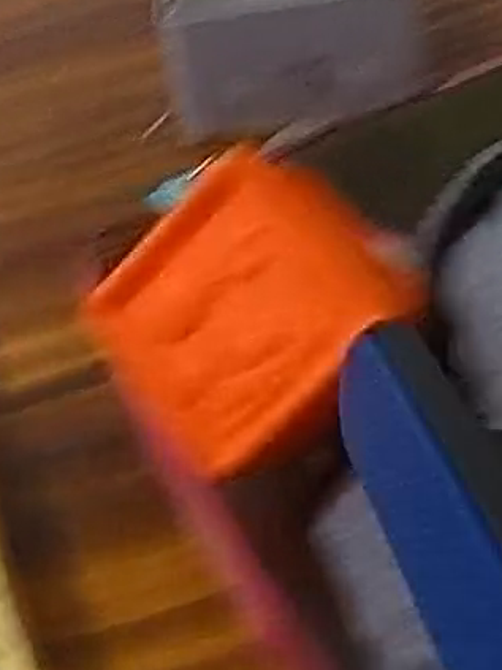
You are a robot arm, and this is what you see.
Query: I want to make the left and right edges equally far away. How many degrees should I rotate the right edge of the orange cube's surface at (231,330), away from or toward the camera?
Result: turn it 25° away from the camera
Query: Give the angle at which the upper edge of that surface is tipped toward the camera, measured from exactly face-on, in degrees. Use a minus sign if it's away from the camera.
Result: -3
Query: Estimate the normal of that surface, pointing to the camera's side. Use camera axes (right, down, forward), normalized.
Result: (-0.41, -0.05, -0.91)
